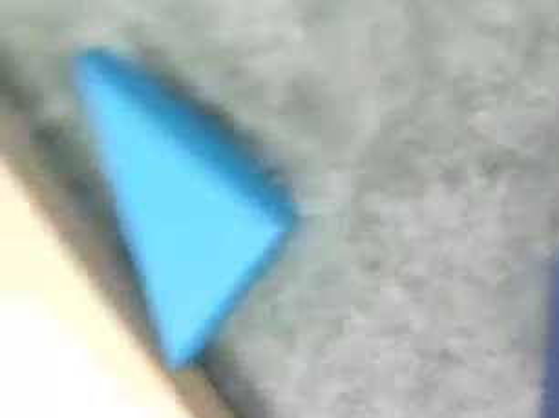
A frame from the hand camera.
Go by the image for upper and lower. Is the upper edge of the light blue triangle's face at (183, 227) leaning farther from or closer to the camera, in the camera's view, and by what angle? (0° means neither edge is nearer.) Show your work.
Normal (right, down, forward): (-0.36, 0.30, -0.88)
Result: 22° closer to the camera
